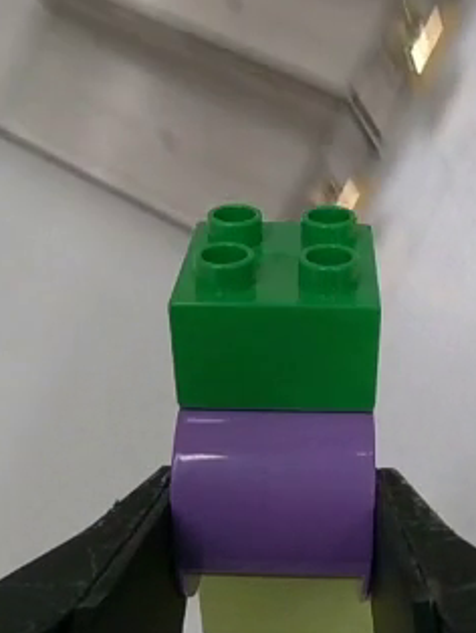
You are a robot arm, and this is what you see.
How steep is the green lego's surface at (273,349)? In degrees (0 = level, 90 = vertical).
42 degrees

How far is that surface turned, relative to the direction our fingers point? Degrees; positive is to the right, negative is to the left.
-3

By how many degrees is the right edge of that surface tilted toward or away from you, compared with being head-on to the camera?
6 degrees toward

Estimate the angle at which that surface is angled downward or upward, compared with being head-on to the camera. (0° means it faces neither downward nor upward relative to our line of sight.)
36 degrees down

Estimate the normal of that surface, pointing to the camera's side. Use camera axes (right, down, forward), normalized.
[-0.12, 0.55, -0.83]

